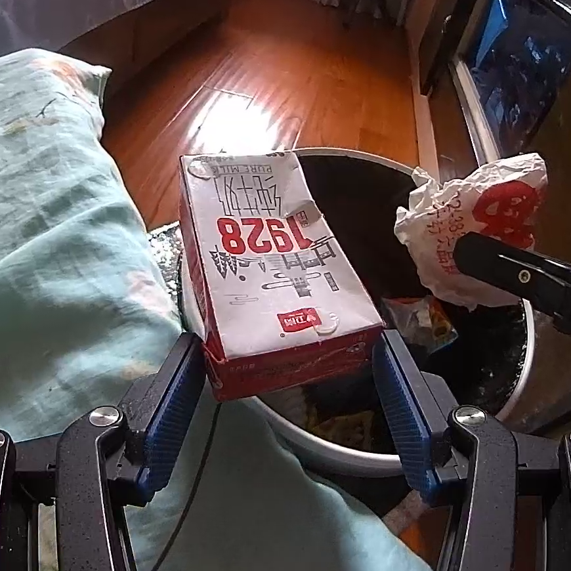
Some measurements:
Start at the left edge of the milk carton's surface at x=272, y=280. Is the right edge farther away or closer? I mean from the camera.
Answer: farther away
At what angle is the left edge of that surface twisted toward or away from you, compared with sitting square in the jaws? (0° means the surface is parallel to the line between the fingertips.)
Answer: 9 degrees toward
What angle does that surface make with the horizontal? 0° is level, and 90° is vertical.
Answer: 5 degrees
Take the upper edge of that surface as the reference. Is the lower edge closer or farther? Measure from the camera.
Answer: closer
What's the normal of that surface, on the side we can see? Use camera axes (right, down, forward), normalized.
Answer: (0.17, -0.59, -0.79)
